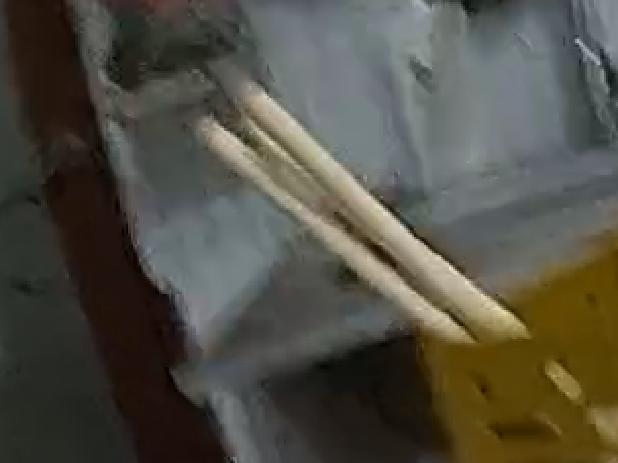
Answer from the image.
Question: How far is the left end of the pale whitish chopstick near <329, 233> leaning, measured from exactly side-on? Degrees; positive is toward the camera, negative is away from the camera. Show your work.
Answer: Ends: left <201, 120>; right <460, 346>
Axis, right to left (right, down, forward): x=-0.76, y=-0.65, z=0.03
Result: -1

